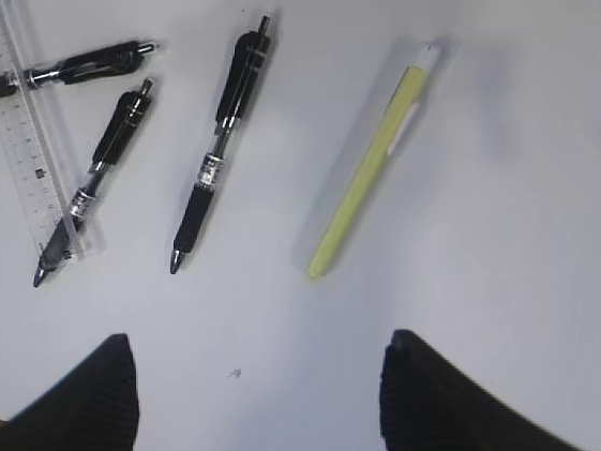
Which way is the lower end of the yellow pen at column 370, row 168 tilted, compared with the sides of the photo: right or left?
Left
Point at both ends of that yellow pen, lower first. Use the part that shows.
column 313, row 278 and column 434, row 45
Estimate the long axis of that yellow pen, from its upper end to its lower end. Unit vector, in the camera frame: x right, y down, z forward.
x=-0.43, y=0.87, z=0.25
